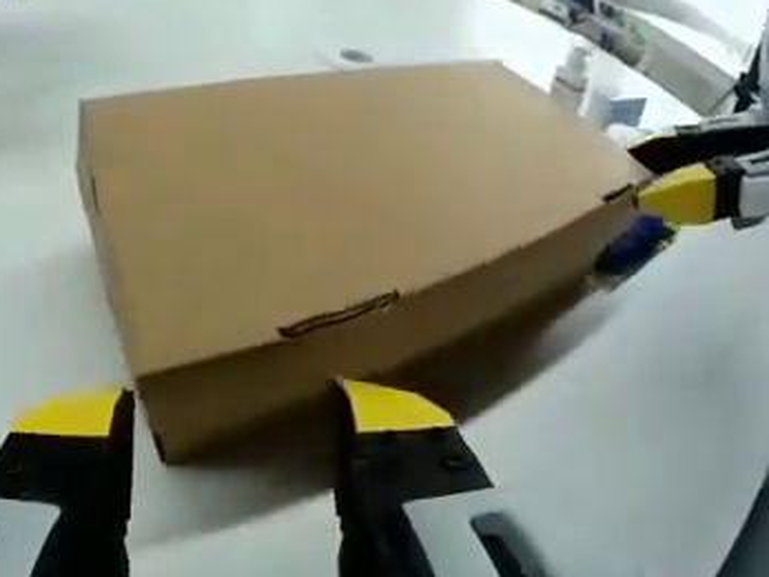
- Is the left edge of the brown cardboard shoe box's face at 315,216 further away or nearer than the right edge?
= nearer
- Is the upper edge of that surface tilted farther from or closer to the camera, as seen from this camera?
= farther from the camera
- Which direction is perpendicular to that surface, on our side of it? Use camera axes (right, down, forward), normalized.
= [0.27, -0.62, -0.73]
